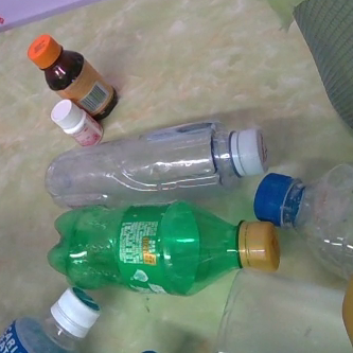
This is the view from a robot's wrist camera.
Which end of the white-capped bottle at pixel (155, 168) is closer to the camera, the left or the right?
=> right
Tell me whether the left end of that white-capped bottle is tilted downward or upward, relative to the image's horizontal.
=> down
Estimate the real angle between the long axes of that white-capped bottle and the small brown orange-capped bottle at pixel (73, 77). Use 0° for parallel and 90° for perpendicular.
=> 78°
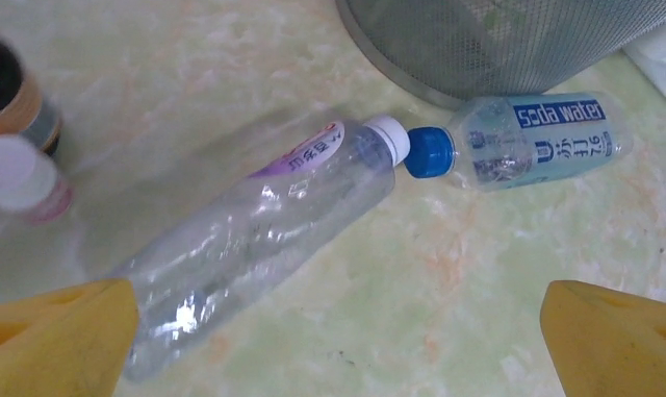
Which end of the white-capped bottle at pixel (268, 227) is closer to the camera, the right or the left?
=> left
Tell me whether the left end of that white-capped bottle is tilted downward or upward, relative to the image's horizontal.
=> down
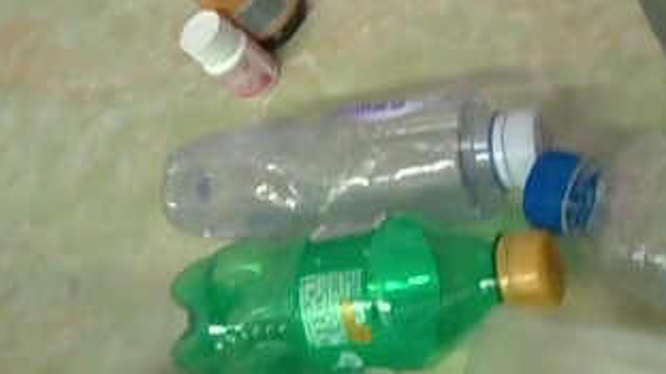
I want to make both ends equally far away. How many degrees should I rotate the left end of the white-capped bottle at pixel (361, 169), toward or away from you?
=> turn it 29° toward me
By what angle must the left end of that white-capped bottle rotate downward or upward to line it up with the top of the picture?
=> turn it 7° up
